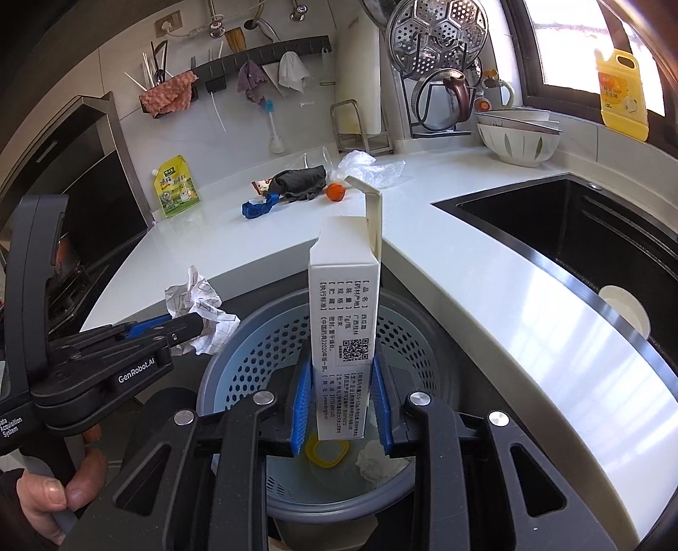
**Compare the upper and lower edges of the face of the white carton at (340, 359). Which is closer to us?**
upper

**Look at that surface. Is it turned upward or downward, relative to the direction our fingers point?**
down

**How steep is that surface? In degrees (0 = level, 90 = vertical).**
81°

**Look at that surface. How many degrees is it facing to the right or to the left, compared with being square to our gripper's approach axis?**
right by 4°

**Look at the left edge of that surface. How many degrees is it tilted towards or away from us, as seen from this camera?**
towards by 5°

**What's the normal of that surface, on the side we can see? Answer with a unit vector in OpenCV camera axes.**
(0.06, 0.42, -0.90)

